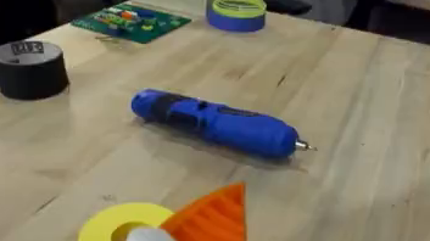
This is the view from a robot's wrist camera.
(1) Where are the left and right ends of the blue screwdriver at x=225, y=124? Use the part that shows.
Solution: x=132, y=98 and x=314, y=150
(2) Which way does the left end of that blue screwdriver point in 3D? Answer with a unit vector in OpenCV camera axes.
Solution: x=-0.89, y=-0.25, z=0.39
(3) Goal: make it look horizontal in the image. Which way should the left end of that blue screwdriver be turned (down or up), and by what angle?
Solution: Turn it down by 16°.
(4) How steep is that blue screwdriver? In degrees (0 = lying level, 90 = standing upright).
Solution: 1°.
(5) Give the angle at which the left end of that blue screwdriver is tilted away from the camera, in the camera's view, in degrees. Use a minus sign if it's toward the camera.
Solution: 22
